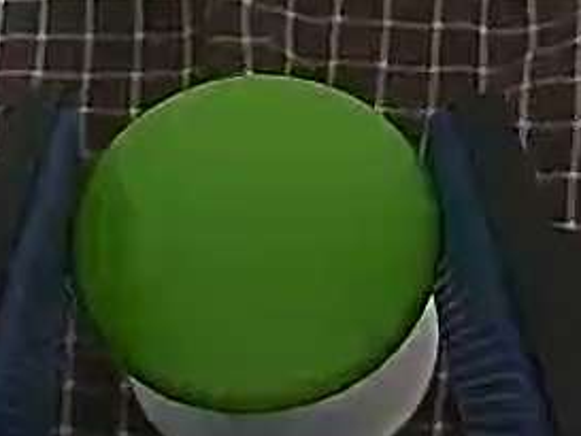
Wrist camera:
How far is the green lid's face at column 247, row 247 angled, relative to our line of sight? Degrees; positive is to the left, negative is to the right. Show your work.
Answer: Normal (right, down, forward): x=-0.07, y=-0.37, z=-0.92
Result: 6
